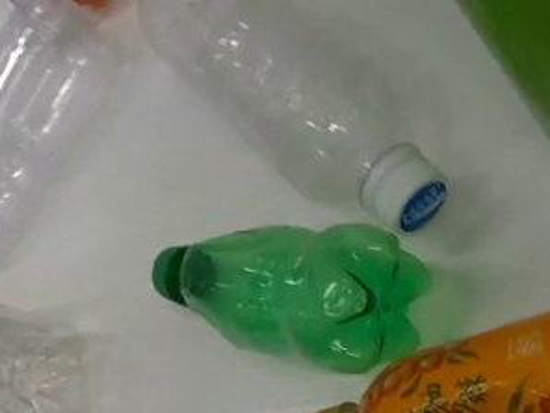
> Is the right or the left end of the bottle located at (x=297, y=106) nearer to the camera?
Right
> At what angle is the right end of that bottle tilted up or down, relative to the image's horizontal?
34° down
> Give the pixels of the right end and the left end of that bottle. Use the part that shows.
(x=443, y=205) and (x=140, y=1)
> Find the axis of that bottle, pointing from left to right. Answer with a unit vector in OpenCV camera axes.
[0.65, 0.49, -0.59]
